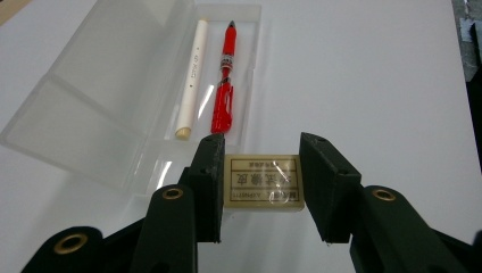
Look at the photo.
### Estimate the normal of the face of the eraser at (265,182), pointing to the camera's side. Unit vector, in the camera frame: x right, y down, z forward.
(-0.02, -0.41, -0.91)

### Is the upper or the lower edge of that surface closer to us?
the lower edge

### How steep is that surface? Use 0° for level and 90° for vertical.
6°

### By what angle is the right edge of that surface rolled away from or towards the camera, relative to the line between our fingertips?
towards the camera by 1°

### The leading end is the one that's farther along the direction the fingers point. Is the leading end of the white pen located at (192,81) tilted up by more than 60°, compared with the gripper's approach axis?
no

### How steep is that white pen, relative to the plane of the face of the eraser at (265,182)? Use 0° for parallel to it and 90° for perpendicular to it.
6°

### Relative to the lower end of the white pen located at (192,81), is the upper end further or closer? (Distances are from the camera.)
further

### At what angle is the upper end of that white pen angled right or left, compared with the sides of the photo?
right by 11°

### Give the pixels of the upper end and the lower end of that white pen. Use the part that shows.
(204,19) and (182,139)

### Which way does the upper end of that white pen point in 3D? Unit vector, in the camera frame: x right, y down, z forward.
(0.04, -0.87, 0.50)

